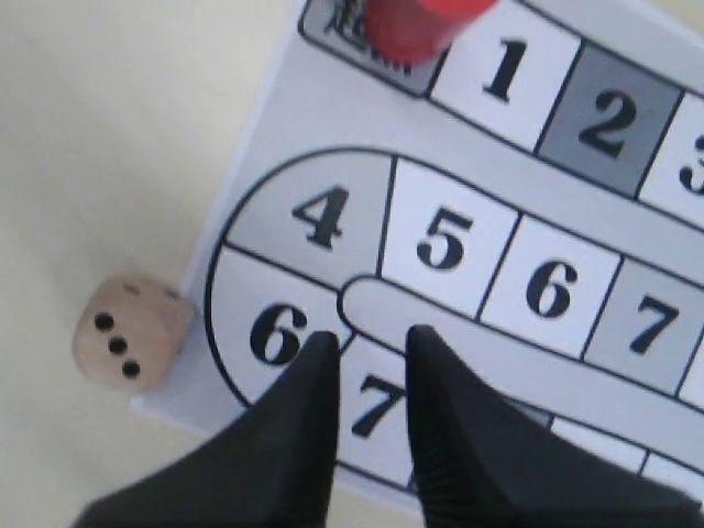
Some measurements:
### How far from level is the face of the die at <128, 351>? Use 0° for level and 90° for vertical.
1 deg

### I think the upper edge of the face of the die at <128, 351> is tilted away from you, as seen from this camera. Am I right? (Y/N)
N

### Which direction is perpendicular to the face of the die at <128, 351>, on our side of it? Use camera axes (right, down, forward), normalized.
x=0.14, y=0.14, z=-0.98

